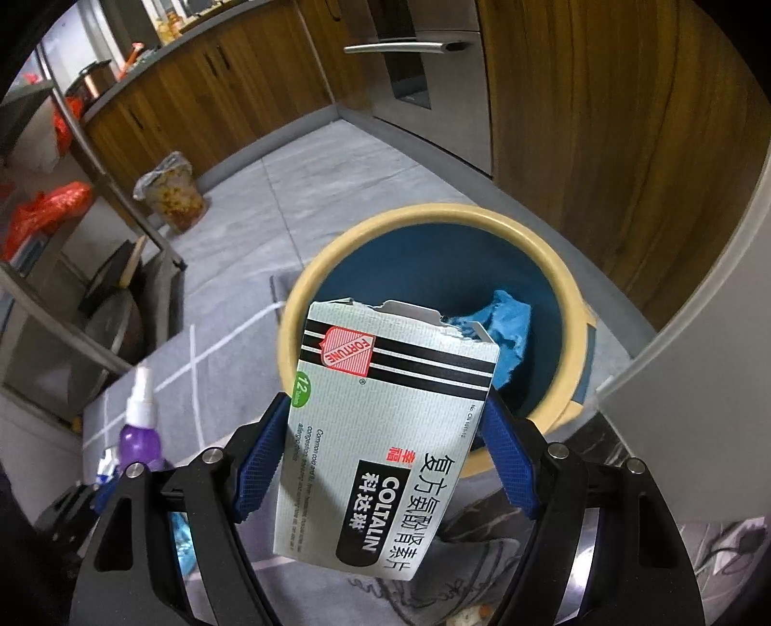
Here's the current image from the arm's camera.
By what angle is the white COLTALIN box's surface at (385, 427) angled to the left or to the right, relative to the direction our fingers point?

1° left

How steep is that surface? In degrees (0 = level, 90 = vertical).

34°

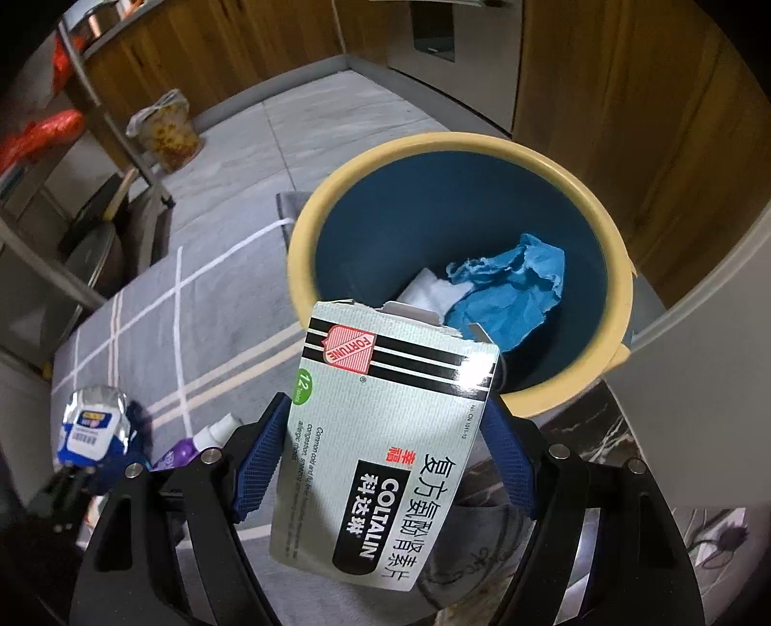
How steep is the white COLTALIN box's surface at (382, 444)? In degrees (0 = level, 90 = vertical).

20°

